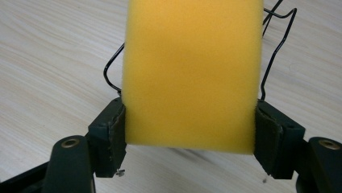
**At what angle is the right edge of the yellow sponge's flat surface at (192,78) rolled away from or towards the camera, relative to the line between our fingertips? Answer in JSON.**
{"direction": "towards", "degrees": 3}

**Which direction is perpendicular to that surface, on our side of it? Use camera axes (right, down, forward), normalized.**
[-0.05, 0.05, -1.00]

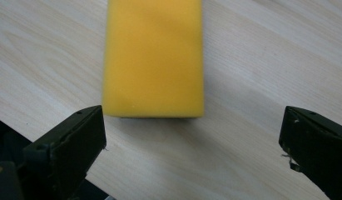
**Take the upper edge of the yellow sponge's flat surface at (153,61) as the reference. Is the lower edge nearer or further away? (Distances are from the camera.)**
nearer

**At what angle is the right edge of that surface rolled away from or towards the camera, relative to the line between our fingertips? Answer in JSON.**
{"direction": "towards", "degrees": 1}

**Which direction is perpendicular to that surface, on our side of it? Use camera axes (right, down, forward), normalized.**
[-0.03, -0.15, -0.99]

